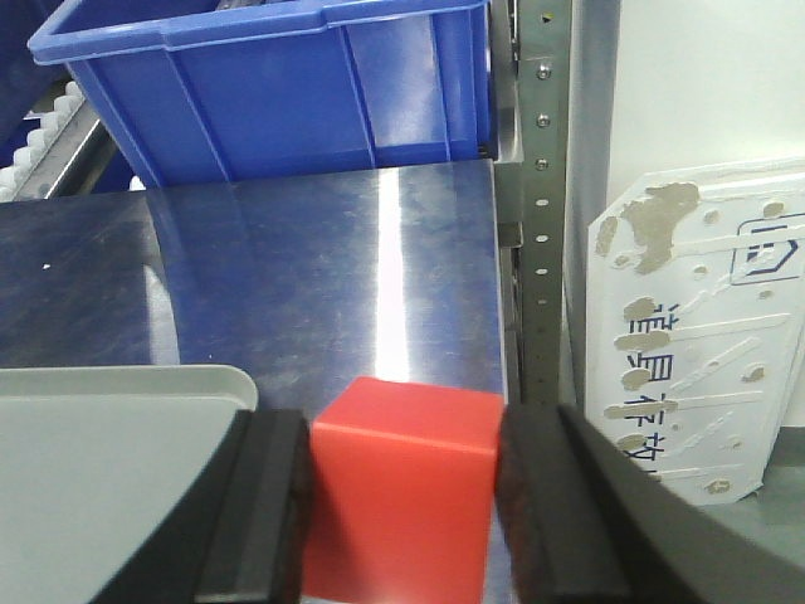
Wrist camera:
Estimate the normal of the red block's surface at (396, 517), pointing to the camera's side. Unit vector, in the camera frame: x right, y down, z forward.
[-0.14, 0.30, -0.95]
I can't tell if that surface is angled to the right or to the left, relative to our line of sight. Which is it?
left
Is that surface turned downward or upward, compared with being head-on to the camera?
down
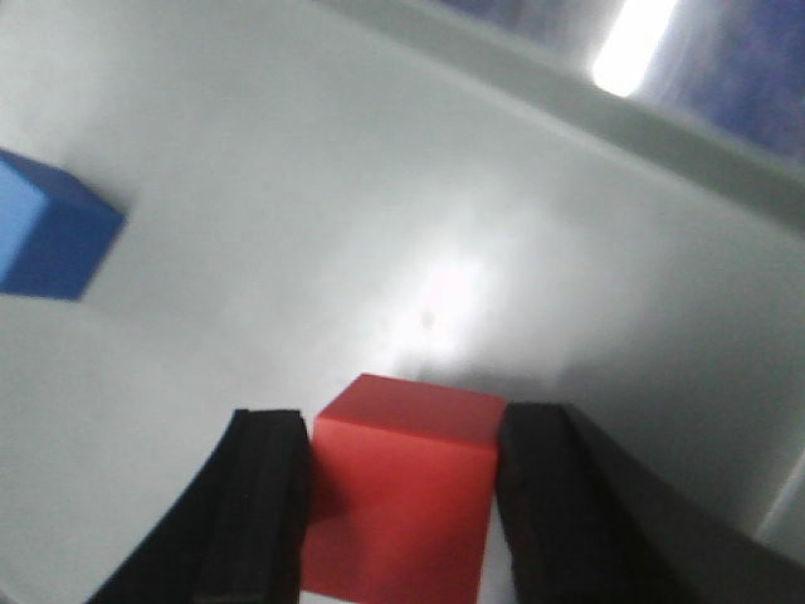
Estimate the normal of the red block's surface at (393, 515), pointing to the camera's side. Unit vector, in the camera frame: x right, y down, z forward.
[-0.17, 0.15, -0.97]
